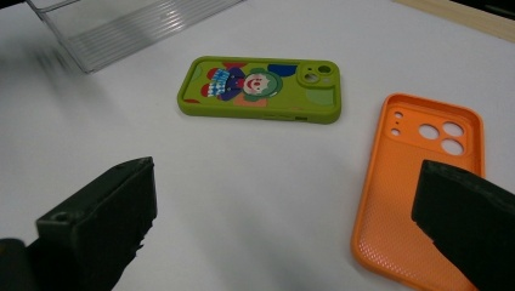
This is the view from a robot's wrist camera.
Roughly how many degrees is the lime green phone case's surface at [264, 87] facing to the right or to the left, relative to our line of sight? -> 4 degrees left.
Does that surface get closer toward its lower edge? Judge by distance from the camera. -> Yes.
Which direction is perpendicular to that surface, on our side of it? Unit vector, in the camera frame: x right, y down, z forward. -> (-0.06, -0.59, -0.81)
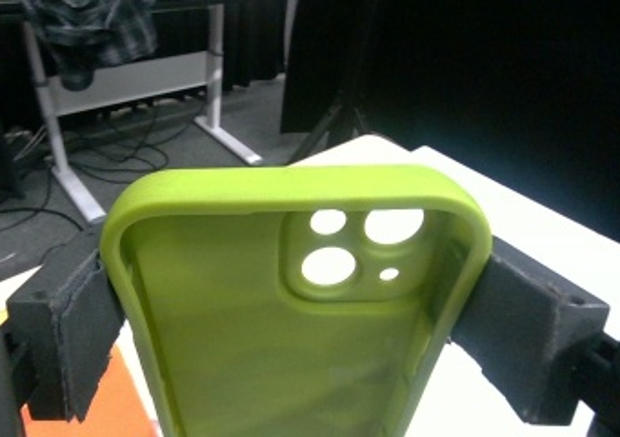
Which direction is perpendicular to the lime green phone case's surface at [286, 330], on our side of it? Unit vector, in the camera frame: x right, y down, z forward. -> (0.15, 0.49, -0.86)
